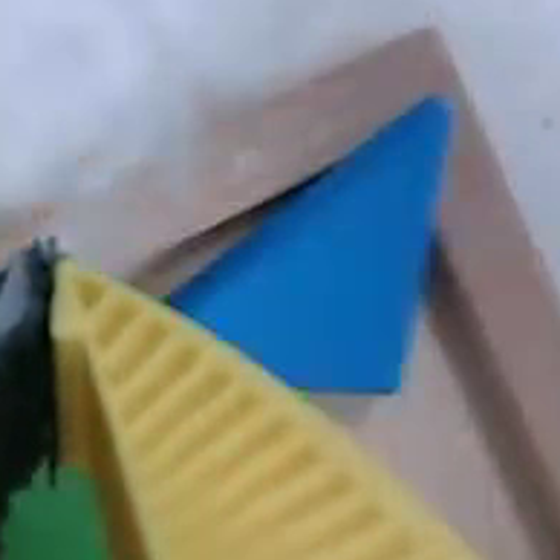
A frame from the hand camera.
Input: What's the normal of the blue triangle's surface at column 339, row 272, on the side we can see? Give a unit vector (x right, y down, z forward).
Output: x=0.38, y=0.08, z=-0.92
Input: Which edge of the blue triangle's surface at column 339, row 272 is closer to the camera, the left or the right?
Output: left
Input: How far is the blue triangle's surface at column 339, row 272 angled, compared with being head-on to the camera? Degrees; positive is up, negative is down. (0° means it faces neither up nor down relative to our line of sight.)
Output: -5
